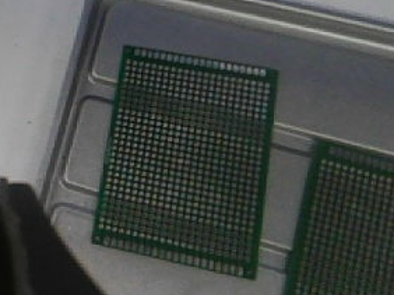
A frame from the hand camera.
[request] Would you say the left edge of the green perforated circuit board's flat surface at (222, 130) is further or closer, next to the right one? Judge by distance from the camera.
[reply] Closer
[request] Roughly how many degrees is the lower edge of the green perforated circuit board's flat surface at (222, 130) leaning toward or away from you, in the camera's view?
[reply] Toward by 11 degrees
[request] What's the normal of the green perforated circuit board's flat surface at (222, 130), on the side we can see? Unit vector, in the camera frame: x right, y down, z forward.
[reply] [0.15, -0.16, -0.98]
